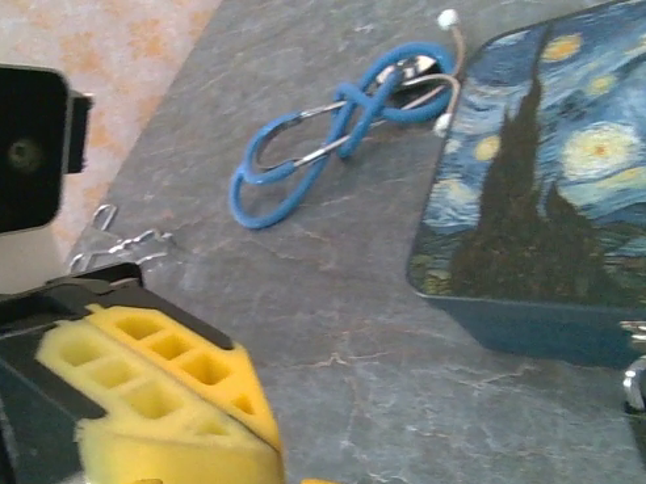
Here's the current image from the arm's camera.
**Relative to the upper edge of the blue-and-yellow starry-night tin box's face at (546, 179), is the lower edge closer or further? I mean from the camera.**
closer

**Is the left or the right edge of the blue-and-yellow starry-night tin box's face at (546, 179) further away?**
left

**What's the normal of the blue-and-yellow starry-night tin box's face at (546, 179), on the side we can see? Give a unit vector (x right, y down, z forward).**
(-0.56, -0.46, -0.69)

